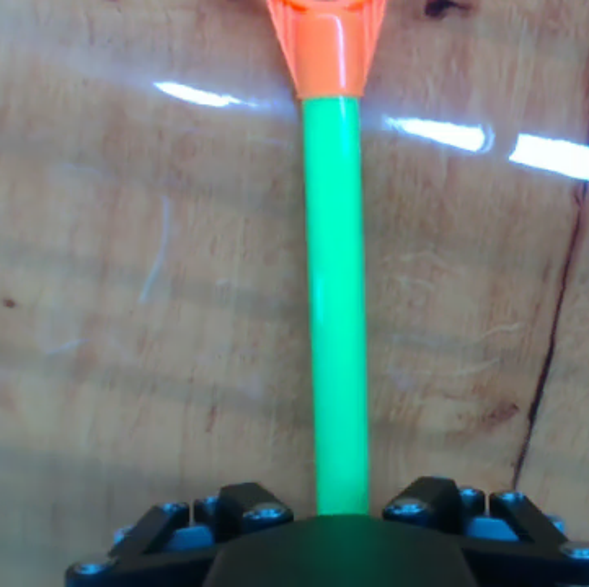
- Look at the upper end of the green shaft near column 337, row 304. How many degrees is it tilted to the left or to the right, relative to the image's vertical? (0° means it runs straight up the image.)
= Left by 3 deg.
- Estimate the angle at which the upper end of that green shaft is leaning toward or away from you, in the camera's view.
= Toward by 5 deg.
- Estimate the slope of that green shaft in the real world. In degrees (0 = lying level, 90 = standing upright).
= 10 deg.
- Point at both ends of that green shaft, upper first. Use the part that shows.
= column 328, row 98 and column 347, row 513
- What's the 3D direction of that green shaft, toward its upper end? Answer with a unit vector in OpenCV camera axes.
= (-0.05, -1.00, -0.06)
